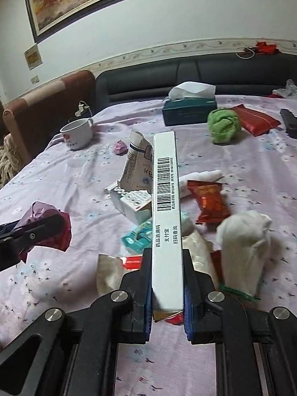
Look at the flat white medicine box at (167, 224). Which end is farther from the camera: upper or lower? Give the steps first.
Ends: lower (169, 316); upper (163, 131)
Axis, upper to lower (right, down, forward): x=-0.01, y=0.85, z=-0.52
Result: the upper end
